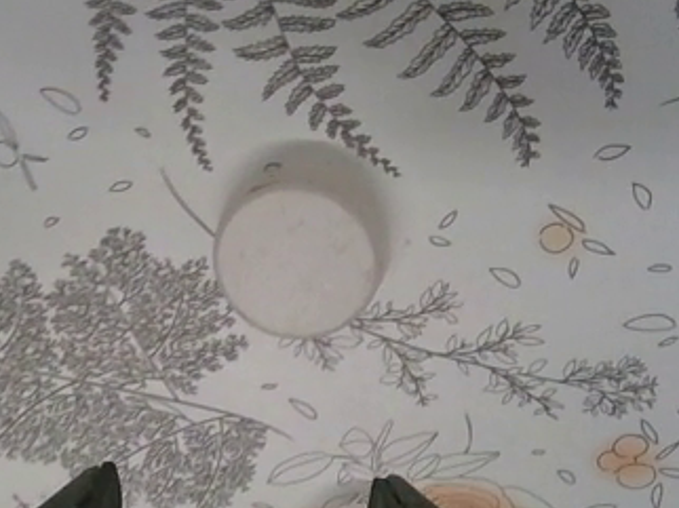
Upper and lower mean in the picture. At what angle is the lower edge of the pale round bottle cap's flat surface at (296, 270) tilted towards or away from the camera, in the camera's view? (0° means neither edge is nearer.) 23° away
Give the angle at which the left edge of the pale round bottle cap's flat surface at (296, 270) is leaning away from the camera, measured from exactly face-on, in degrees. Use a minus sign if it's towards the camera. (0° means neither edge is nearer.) 6
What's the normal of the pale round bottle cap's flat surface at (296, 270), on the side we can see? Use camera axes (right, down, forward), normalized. x=-0.06, y=0.37, z=-0.93
